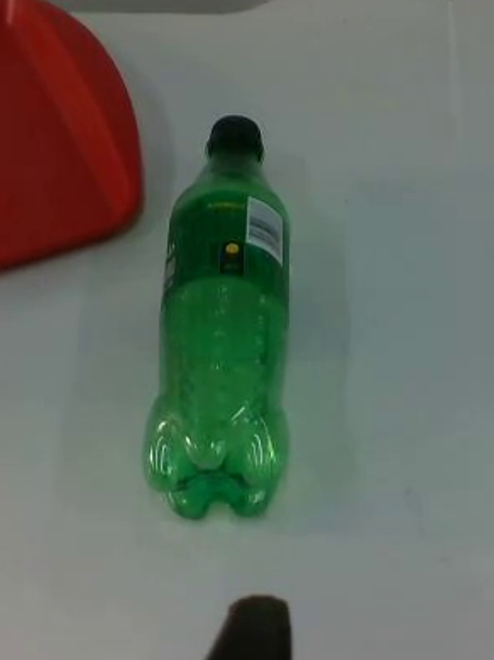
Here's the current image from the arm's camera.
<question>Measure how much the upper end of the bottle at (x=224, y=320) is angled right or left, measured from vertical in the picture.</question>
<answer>4° right</answer>
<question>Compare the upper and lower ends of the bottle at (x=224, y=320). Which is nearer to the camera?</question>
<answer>Lower</answer>
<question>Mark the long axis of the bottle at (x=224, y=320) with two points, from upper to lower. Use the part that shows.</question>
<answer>(x=237, y=116) and (x=212, y=518)</answer>
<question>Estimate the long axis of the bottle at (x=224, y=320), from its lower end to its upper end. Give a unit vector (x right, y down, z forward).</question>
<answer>[0.04, -0.80, 0.60]</answer>
